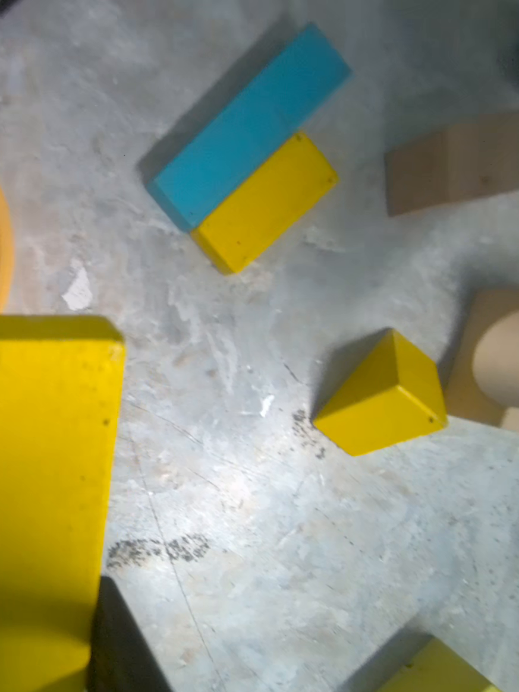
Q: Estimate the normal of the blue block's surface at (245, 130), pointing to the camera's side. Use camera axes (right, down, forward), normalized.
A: (0.44, 0.10, -0.89)
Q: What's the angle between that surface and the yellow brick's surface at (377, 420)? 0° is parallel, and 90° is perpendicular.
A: 40 deg
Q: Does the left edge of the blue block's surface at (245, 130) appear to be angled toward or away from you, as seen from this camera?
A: toward
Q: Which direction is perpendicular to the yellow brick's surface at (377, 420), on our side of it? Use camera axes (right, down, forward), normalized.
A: (-0.02, 0.60, -0.80)
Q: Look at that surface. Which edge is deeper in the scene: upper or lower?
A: lower
